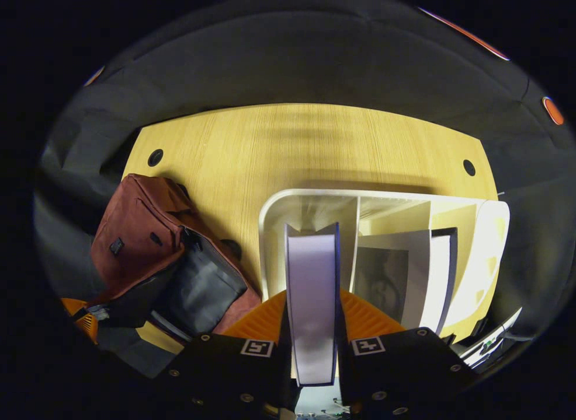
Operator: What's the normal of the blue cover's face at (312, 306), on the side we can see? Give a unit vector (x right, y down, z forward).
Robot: [-0.06, -0.20, -0.98]
